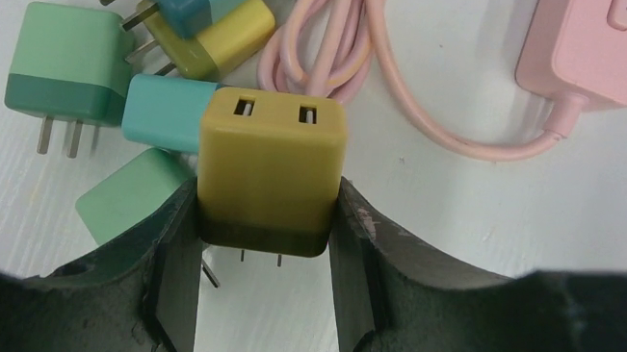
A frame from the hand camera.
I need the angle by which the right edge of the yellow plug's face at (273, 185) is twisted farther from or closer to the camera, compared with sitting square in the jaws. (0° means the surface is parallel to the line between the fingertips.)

closer to the camera by 5°

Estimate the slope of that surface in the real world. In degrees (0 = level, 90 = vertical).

35°

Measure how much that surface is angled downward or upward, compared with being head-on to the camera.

downward by 36°

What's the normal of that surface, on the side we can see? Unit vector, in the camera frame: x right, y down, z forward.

[0.00, 0.56, -0.83]

